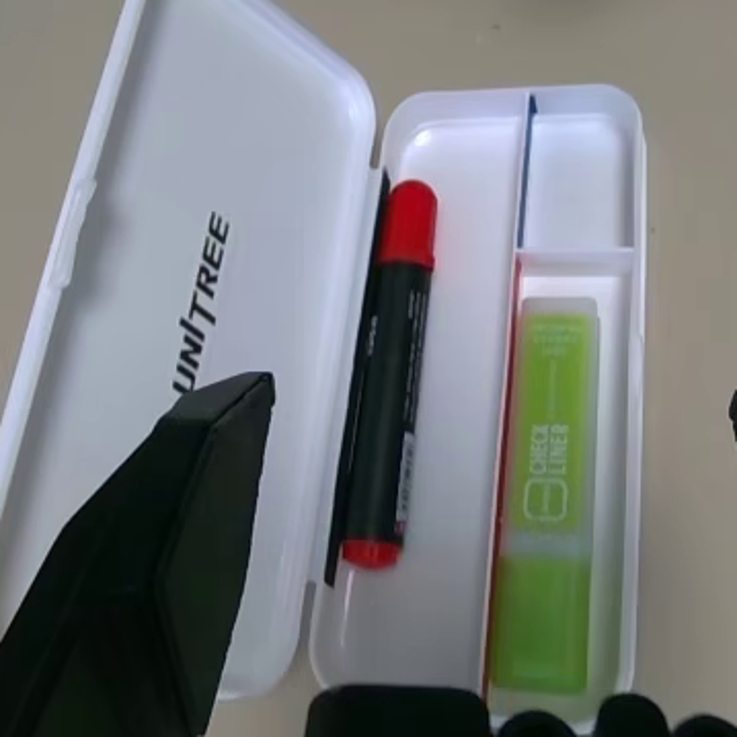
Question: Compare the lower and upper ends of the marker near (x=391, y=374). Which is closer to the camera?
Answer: The lower end

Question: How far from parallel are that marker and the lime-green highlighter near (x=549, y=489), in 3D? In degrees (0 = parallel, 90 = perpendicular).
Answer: 1 deg

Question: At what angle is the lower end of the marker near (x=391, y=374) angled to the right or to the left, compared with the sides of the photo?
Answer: 6 deg to the left

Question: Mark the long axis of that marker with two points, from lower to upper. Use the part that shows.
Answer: (x=370, y=568) and (x=412, y=180)

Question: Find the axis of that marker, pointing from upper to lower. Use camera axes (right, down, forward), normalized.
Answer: (-0.11, 0.93, -0.35)

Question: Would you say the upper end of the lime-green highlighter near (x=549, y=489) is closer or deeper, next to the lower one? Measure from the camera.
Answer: Deeper

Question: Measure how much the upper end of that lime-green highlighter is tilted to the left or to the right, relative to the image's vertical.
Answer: 2 deg to the right

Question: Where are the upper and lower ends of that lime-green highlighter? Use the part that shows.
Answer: (x=554, y=297) and (x=543, y=692)

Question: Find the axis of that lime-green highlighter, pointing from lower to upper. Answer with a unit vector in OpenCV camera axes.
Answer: (0.10, -0.94, 0.34)

